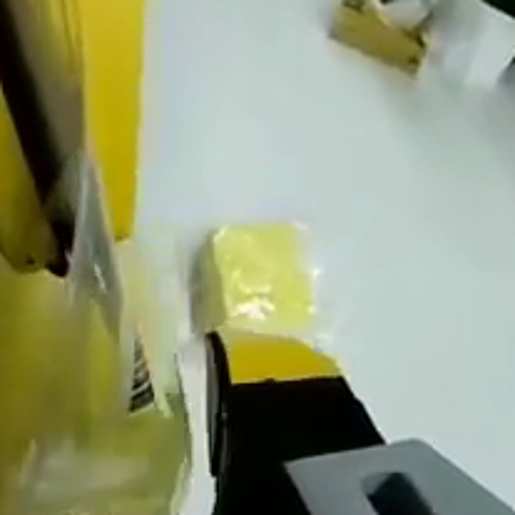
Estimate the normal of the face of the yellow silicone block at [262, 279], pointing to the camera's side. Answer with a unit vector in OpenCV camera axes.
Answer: [0.30, -0.53, -0.79]
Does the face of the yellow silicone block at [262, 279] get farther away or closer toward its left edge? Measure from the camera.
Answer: Closer.
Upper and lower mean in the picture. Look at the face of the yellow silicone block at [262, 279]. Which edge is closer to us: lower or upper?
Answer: Lower.
